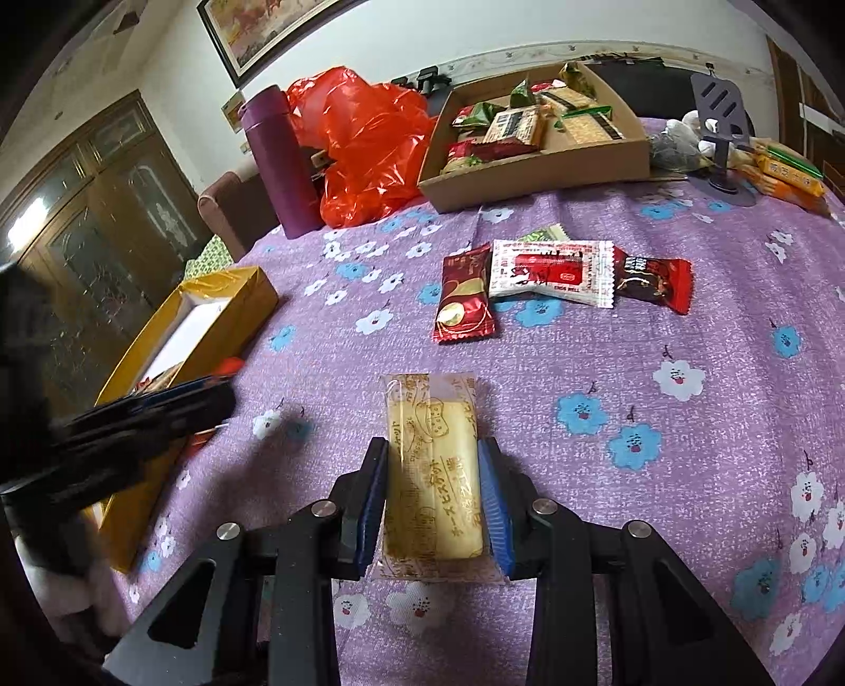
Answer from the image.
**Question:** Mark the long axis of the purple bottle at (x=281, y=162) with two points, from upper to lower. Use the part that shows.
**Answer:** (x=256, y=92) and (x=309, y=233)

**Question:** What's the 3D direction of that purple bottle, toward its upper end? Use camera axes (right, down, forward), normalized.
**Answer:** (-0.25, -0.76, -0.60)

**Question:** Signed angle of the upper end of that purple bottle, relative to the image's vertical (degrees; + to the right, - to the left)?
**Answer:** -21

